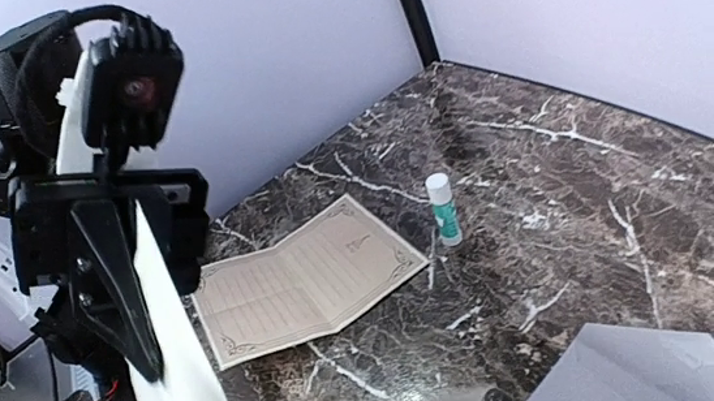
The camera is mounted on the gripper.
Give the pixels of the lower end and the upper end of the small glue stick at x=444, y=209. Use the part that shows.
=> x=453, y=246 and x=434, y=173
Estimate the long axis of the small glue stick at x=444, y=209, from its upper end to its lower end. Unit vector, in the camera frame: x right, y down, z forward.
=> x=0.32, y=0.74, z=0.59
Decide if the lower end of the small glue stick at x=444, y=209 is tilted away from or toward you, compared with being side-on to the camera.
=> Away.
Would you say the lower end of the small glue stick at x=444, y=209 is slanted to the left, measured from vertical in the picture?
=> No.
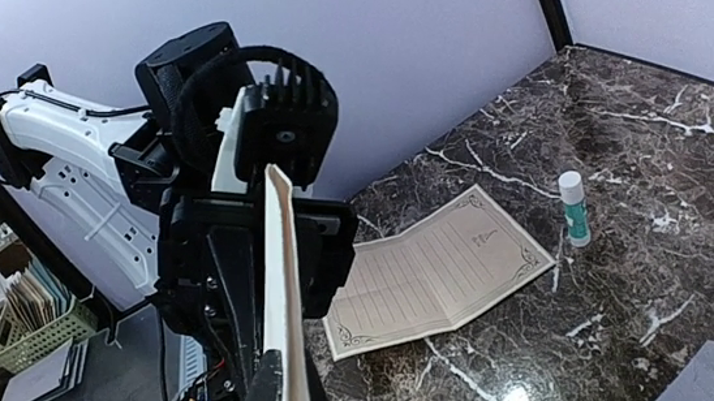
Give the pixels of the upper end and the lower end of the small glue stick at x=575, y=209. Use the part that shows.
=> x=567, y=171 and x=581, y=247
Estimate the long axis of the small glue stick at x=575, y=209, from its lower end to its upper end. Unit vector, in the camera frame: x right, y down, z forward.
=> x=-0.42, y=-0.75, z=-0.52
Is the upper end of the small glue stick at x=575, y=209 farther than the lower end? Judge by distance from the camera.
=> No.
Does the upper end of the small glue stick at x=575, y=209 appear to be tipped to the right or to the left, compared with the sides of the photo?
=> Left.
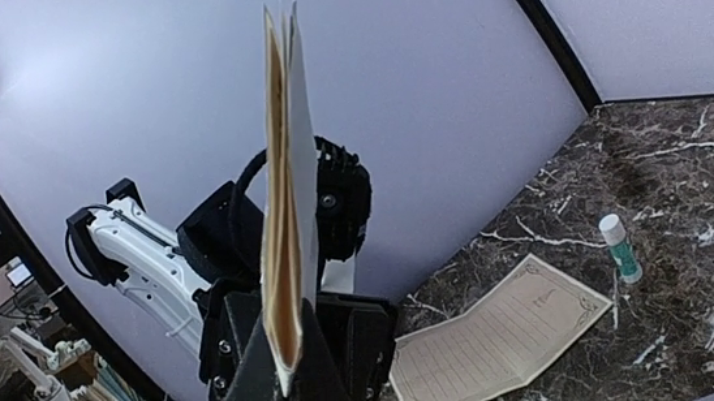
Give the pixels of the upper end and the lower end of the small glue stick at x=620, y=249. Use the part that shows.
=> x=605, y=216 and x=635, y=282
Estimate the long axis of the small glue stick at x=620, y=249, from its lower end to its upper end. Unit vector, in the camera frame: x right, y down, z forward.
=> x=-0.58, y=-0.77, z=-0.27
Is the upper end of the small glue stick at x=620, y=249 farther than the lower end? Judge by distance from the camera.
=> No.
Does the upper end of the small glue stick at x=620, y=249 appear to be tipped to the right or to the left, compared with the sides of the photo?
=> Left.
